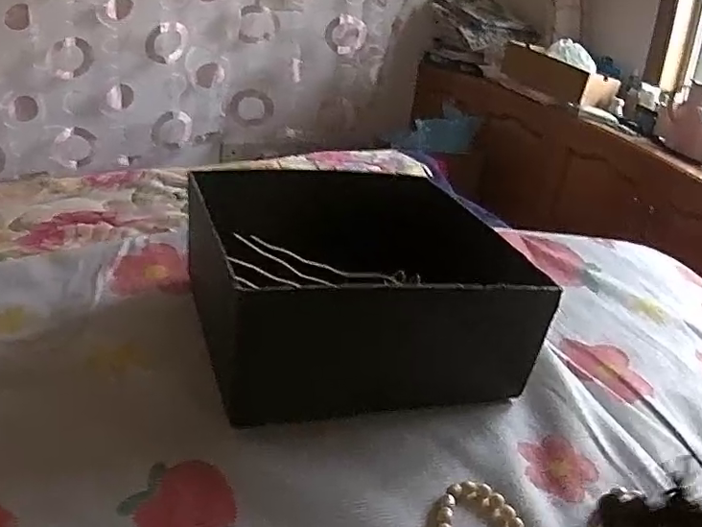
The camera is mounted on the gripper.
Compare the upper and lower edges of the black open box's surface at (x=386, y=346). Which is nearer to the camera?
the upper edge

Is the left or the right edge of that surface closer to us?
the left edge

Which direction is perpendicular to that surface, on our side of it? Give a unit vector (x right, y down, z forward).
x=0.33, y=0.45, z=-0.83

